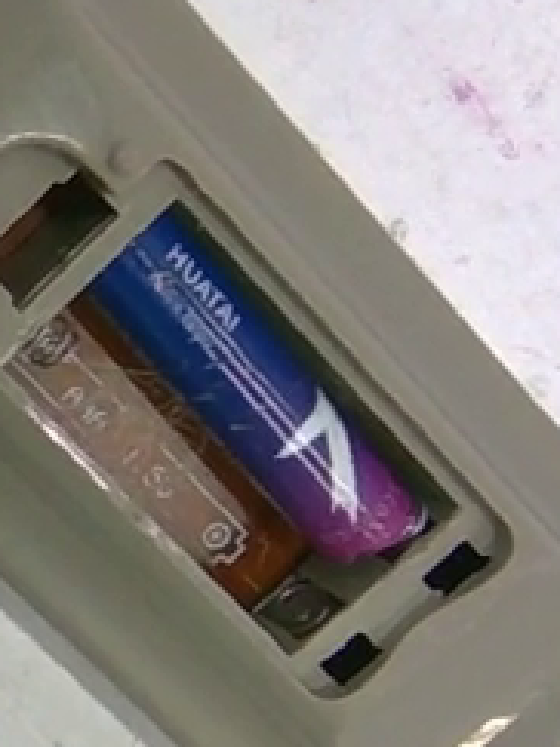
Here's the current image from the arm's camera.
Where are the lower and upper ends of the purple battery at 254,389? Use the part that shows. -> 390,549 and 128,241
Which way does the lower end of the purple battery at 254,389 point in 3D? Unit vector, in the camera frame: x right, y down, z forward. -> x=0.50, y=0.69, z=0.52
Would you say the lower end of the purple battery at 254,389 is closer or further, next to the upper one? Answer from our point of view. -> Further.
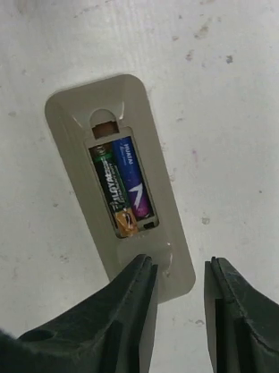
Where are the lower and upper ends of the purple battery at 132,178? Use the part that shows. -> 145,217 and 119,139
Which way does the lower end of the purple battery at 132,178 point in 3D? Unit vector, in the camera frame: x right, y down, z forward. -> x=0.28, y=0.89, z=0.36
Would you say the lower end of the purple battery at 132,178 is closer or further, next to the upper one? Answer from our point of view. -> Further.
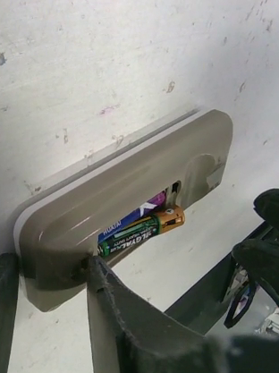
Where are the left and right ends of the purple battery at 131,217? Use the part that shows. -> 96,240 and 167,195
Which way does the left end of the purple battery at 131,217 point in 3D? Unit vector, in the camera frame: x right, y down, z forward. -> x=-0.64, y=0.37, z=-0.68
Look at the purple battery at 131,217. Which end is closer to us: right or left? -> Left.
